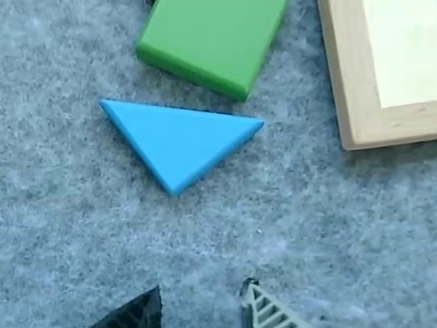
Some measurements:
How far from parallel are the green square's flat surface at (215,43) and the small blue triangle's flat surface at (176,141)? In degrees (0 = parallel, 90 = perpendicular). 2 deg
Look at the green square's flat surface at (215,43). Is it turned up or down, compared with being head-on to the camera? Up
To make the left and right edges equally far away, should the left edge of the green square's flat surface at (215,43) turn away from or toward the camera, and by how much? Turn it 4 deg away from the camera
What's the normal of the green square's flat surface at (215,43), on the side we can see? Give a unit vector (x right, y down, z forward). (0.07, -0.20, -0.98)
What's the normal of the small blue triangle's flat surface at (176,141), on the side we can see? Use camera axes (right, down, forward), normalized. (0.10, -0.22, -0.97)
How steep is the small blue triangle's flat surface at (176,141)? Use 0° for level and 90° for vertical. 1 deg
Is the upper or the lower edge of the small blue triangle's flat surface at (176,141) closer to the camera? Lower
